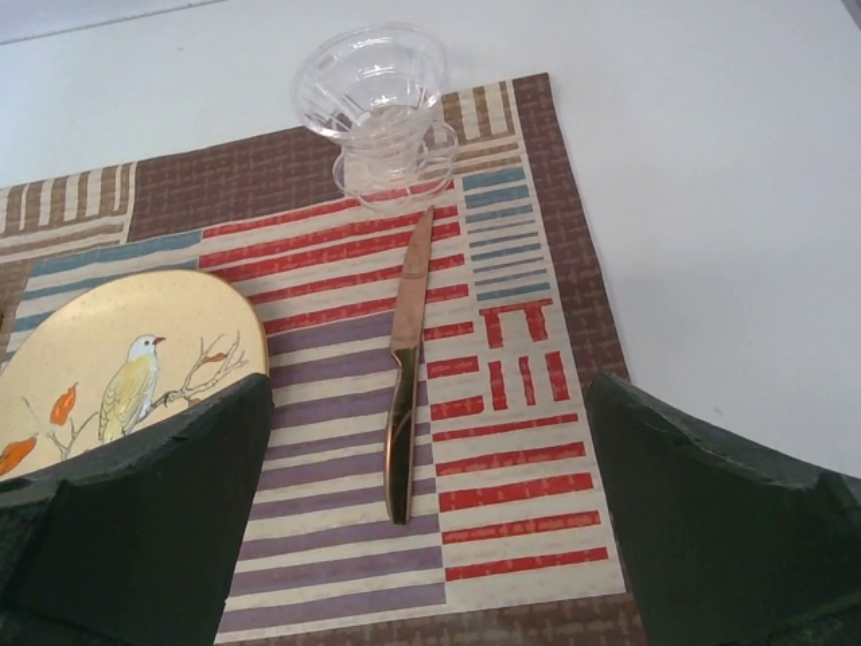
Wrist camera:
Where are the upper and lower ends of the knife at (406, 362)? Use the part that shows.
(420, 206) and (392, 523)
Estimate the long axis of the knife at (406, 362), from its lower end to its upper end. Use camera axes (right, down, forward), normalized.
(0.06, -0.90, 0.43)
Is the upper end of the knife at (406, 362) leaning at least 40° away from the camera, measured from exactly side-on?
no
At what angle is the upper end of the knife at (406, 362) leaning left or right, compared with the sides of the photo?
5° right
